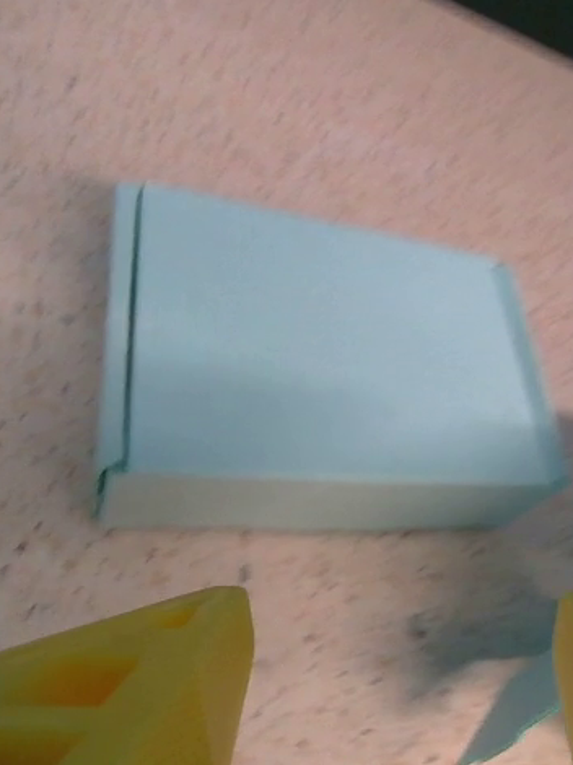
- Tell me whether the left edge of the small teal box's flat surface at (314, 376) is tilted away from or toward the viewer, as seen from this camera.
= Toward
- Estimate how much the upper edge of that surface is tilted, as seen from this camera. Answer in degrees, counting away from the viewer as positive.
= 30
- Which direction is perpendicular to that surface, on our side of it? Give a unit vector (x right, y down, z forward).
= [0.30, -0.47, -0.83]
